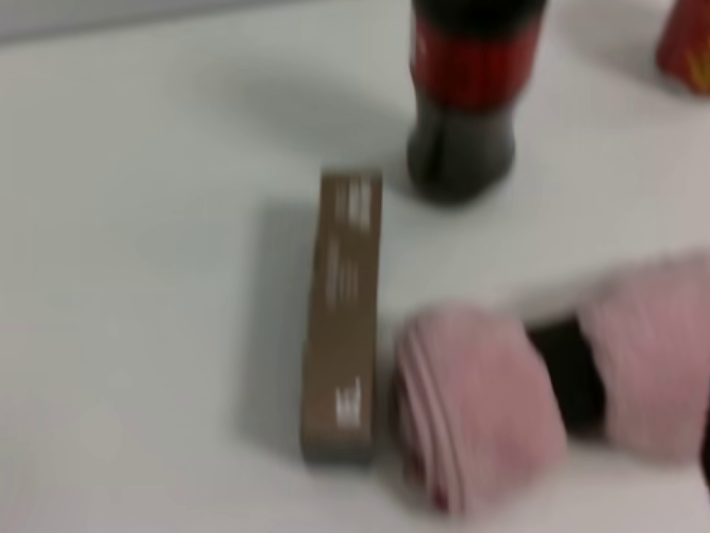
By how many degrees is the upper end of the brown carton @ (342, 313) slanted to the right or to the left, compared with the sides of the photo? 2 deg to the right
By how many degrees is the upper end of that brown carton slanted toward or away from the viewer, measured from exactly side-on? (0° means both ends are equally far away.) 23 deg away from the viewer
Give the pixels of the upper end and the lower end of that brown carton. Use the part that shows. (348, 171) and (336, 463)
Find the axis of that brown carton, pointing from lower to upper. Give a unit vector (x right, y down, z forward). [0.04, -0.90, 0.43]
